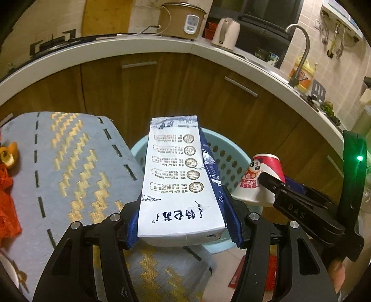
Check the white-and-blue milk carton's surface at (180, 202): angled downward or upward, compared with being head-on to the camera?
Upward
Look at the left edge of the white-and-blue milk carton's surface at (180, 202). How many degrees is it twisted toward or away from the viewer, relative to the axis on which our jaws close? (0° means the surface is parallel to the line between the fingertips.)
0°
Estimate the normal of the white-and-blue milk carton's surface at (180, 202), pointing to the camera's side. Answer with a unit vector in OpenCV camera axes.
x=0.01, y=-0.77, z=-0.64
